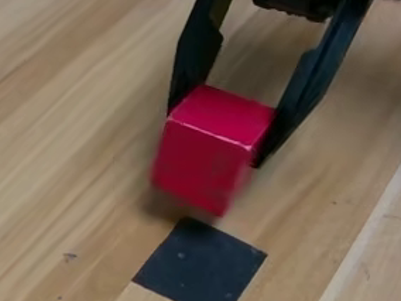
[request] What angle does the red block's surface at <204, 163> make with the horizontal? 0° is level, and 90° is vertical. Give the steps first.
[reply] Normal (right, down, forward): (-0.36, 0.44, -0.82)
Up: (0.14, -0.76, -0.64)
Result: 82°
